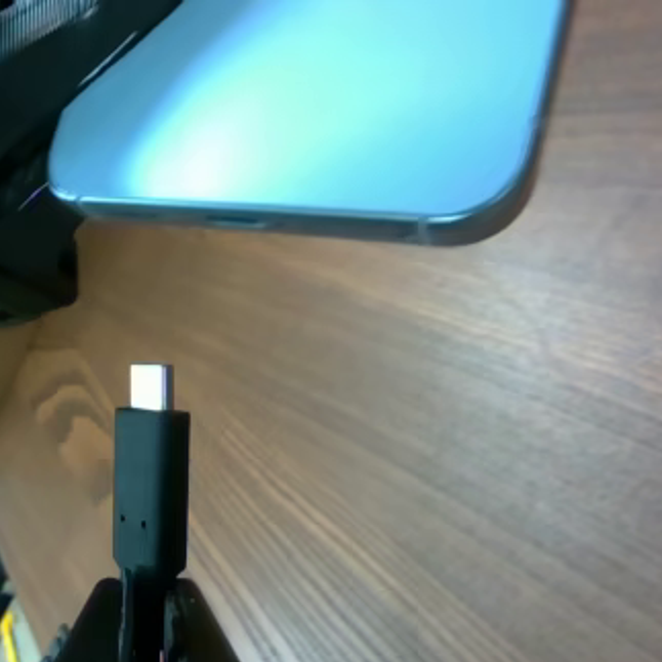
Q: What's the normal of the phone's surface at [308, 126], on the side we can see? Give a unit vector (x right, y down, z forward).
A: [-0.25, -0.25, -0.94]
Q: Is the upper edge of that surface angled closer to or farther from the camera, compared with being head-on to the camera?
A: Farther.
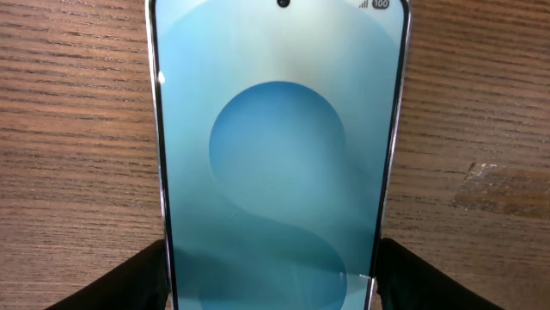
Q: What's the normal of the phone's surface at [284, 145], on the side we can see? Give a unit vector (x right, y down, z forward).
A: [0.07, 0.22, -0.97]
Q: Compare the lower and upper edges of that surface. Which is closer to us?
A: Upper.
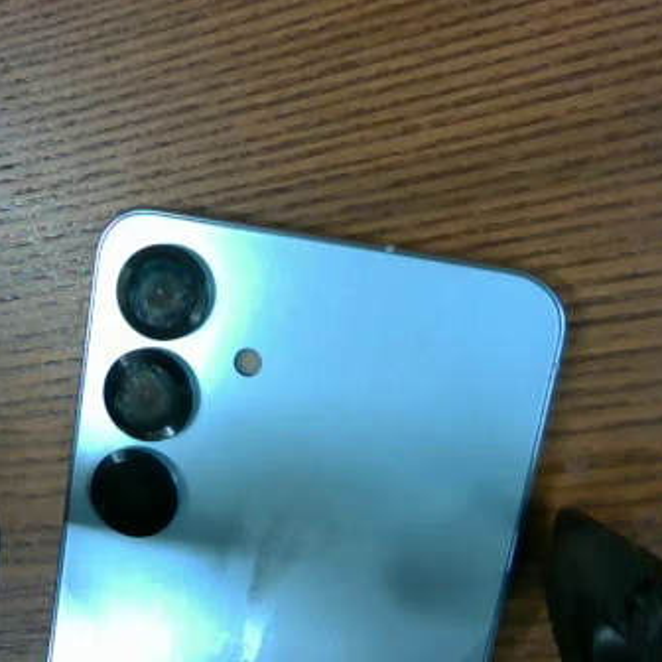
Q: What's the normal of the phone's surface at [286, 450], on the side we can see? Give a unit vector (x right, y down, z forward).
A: [-0.05, 0.12, -0.99]
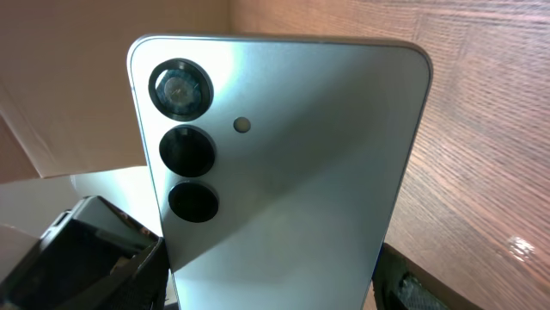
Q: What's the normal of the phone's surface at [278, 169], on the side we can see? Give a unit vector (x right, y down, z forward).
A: [-0.06, 0.44, -0.90]
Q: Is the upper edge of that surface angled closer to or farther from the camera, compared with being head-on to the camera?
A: Closer.
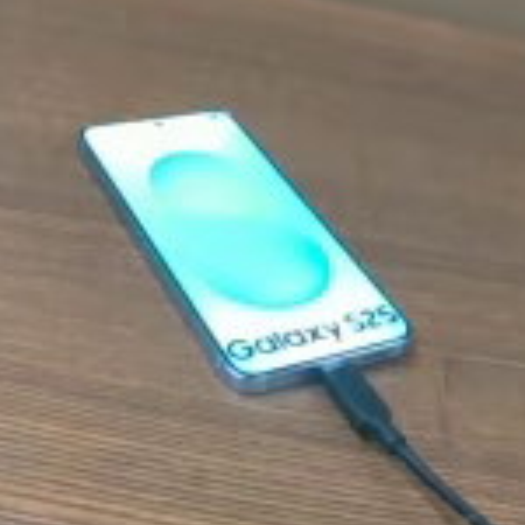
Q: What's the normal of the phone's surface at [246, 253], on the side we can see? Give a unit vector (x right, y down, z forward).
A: [0.16, -0.78, -0.61]
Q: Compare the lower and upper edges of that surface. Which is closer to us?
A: Lower.
